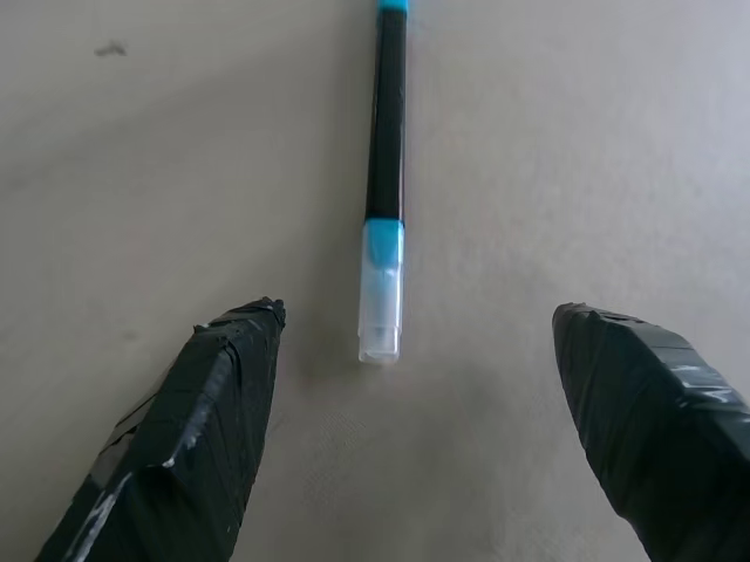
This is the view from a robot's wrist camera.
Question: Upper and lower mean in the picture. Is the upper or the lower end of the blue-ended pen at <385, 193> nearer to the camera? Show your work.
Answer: Ends: upper <393, 0>; lower <379, 363>
Axis, lower to upper (right, down, forward): x=0.04, y=-0.90, z=0.44
Result: lower

